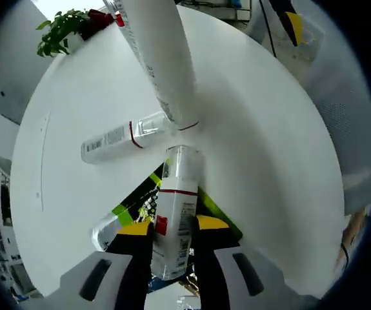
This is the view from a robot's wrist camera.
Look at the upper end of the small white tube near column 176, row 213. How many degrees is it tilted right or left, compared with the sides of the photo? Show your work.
Ends: upper column 184, row 145; lower column 165, row 280
Result: right by 8°
